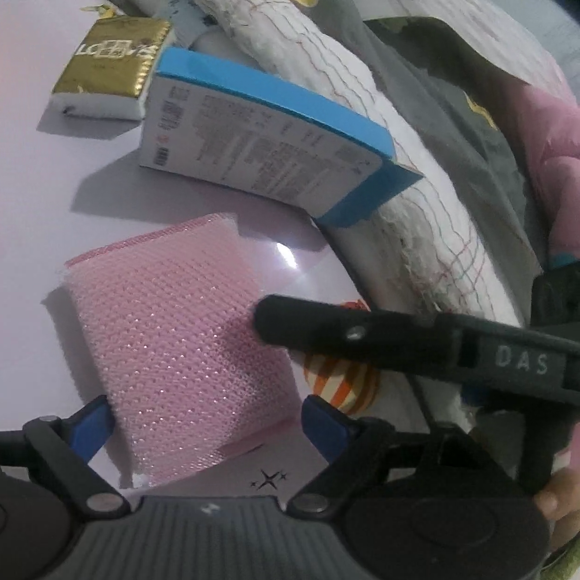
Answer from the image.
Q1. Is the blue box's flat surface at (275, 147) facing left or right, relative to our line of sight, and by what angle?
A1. 3° left.

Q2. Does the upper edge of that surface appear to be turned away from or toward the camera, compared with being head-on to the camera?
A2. Toward the camera.

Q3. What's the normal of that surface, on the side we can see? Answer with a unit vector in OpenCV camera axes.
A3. [-0.06, 0.95, -0.32]

